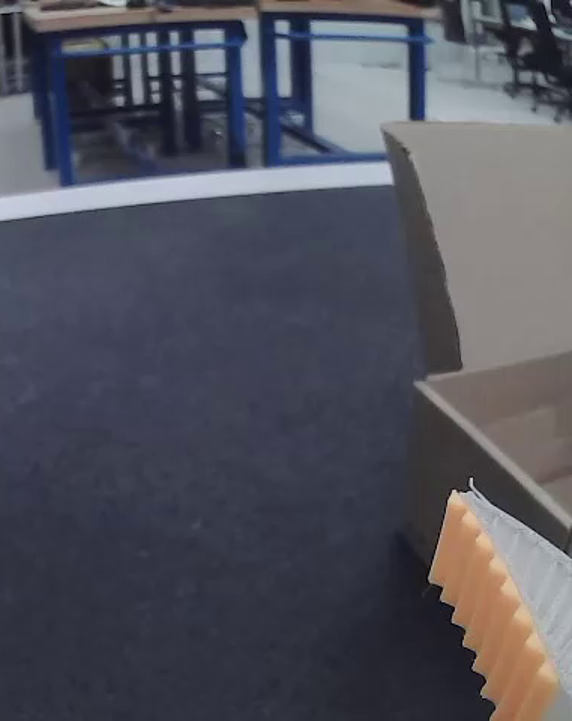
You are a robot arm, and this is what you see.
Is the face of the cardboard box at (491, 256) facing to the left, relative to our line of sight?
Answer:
nope
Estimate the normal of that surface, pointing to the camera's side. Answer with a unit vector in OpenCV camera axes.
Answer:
x=0.38, y=0.04, z=-0.92
